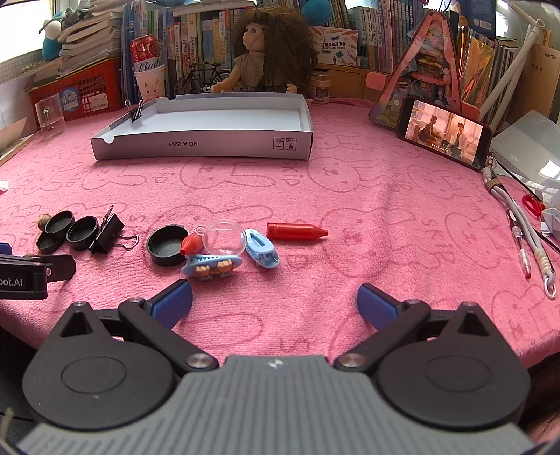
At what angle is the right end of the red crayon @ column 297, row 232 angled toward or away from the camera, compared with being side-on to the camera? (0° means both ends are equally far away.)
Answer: 5 deg away from the camera
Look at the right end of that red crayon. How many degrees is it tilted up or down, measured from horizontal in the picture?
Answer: 2 deg down
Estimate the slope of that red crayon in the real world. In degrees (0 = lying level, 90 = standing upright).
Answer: 0 deg
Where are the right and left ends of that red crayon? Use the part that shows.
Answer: column 328, row 233 and column 266, row 231
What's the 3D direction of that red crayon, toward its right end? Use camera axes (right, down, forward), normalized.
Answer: [1.00, 0.03, 0.01]
